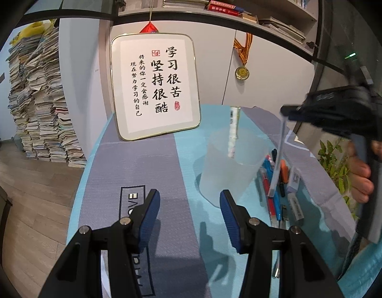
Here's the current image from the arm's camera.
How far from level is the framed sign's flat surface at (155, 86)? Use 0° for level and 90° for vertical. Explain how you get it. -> Normal (right, down, forward): (0.44, 0.23, -0.87)
Up: (0.10, -0.76, -0.64)
Result: 65°
